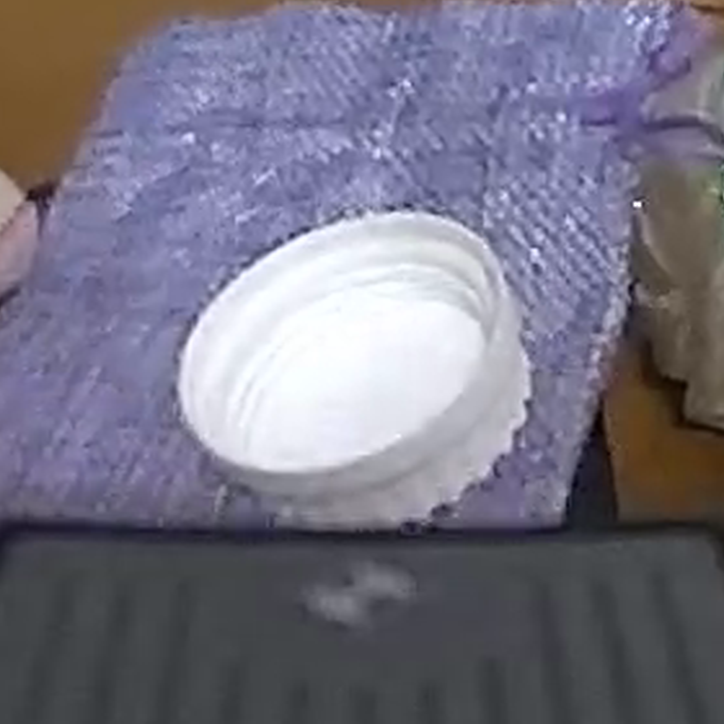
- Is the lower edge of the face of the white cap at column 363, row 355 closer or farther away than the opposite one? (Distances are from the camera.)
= closer
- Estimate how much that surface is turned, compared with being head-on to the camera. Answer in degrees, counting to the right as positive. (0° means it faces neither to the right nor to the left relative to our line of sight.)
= -19
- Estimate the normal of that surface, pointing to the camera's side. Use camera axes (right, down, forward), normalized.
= x=-0.29, y=-0.51, z=-0.81
